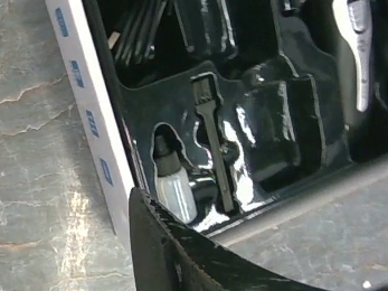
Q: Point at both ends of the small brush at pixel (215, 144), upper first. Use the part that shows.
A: (200, 77) and (229, 212)
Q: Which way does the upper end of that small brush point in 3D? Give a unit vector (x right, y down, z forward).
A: (-0.21, -0.93, -0.29)
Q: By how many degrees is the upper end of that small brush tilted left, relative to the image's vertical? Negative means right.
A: 12
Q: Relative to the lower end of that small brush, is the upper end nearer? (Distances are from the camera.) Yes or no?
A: Yes
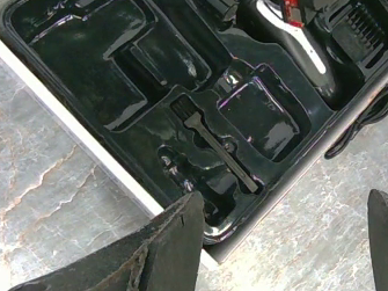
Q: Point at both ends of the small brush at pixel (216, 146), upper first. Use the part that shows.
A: (176, 100) and (256, 191)
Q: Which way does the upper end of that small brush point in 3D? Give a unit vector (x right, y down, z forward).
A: (-0.66, -0.75, -0.04)
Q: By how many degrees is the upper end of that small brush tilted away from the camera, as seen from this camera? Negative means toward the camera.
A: -4
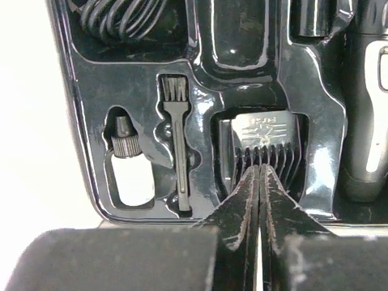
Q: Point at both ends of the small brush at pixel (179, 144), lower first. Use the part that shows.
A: (185, 212) and (173, 76)
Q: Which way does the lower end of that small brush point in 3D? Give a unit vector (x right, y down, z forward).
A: (0.07, 0.93, 0.37)
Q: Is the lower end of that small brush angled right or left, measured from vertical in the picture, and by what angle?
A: Right by 5°
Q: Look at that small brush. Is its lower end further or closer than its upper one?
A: Further
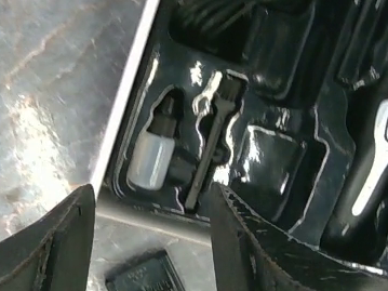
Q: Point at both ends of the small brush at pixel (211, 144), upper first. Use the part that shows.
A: (233, 77) and (189, 211)
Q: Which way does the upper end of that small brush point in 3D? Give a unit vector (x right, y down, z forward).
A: (0.31, -0.95, -0.08)
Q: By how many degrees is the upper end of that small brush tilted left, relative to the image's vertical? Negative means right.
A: -18
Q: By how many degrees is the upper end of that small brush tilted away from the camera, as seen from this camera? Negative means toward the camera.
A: -4
